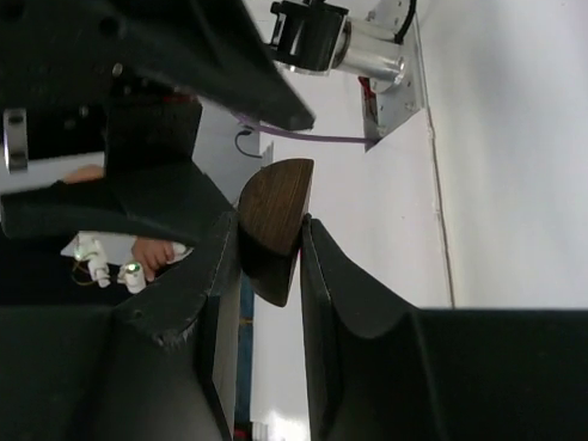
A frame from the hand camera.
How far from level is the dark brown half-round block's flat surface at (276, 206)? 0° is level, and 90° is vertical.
63 degrees
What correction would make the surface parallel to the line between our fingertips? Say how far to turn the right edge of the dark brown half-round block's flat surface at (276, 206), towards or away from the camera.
Turn it away from the camera by 8 degrees
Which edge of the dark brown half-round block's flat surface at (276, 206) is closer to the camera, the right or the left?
Right
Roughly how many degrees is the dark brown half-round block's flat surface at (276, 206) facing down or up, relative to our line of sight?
Up by 37 degrees
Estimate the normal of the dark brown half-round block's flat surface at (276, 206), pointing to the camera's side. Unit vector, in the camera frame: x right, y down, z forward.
(-0.10, -0.57, -0.81)
